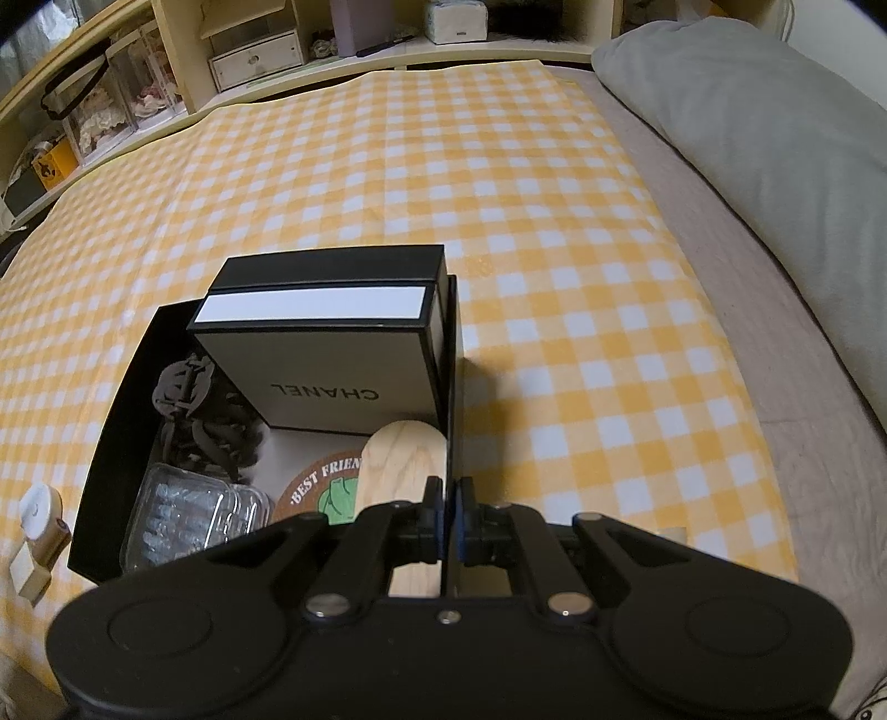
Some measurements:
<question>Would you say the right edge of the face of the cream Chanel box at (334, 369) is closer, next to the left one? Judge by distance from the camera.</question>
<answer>yes</answer>
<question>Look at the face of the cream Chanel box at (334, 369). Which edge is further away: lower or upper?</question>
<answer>lower</answer>
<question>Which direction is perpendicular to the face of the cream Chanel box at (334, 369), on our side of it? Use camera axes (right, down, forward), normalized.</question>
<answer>[-0.11, 0.79, -0.61]</answer>
